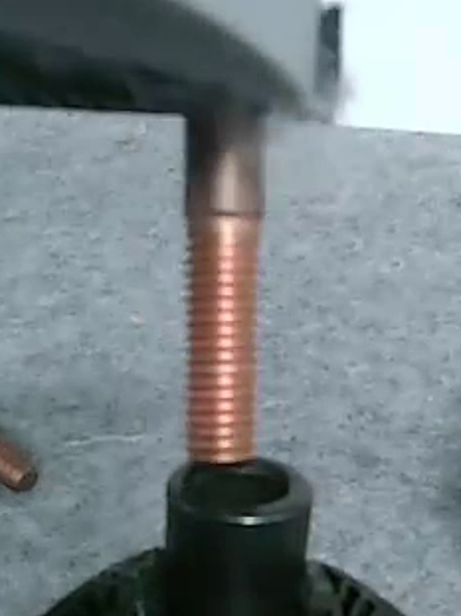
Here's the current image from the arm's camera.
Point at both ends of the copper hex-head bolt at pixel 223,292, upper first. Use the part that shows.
221,113 and 225,462
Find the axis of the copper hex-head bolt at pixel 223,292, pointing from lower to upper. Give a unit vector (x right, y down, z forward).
[0.00, -0.96, -0.27]
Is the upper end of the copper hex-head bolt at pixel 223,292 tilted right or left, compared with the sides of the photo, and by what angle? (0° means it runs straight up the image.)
left by 1 degree
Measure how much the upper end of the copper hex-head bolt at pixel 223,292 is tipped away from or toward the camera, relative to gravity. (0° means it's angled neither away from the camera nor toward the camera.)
away from the camera by 17 degrees
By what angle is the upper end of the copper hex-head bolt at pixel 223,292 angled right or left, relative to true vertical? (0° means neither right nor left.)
right by 7 degrees
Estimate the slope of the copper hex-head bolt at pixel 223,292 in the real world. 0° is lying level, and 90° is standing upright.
72 degrees
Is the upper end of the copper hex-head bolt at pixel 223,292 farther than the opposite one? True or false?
false
